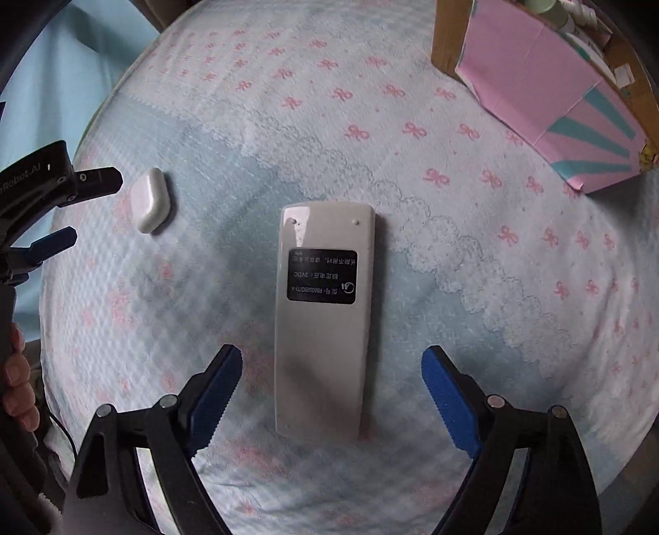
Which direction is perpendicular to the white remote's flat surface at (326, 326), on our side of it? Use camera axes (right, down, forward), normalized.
x=-0.15, y=-0.03, z=-0.99
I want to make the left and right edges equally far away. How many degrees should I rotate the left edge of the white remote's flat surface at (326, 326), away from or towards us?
Turn it towards us by 9°.
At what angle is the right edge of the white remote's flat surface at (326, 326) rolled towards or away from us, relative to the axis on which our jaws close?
Towards by 9°.
